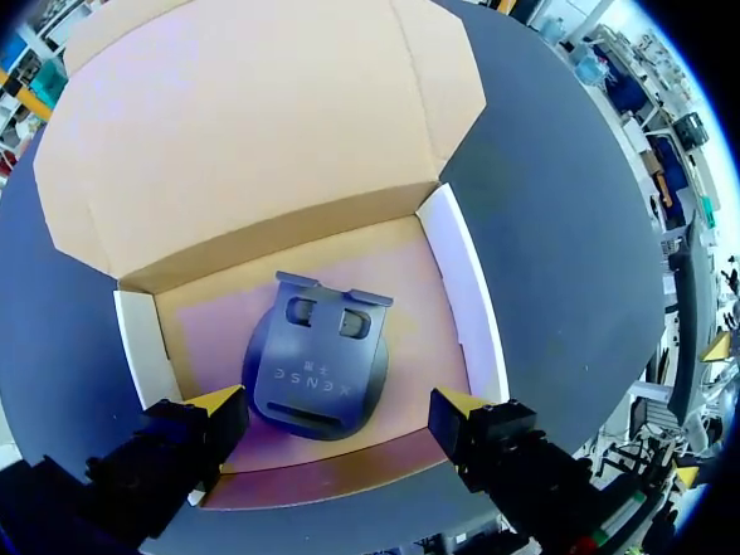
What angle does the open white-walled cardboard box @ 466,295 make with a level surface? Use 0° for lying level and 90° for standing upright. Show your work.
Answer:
Ends: upper 430,190; lower 489,403
Axis, lower to upper (right, down, forward): [-0.30, -0.95, 0.07]
Up: [0.16, -0.13, -0.98]
Result: 1 degree
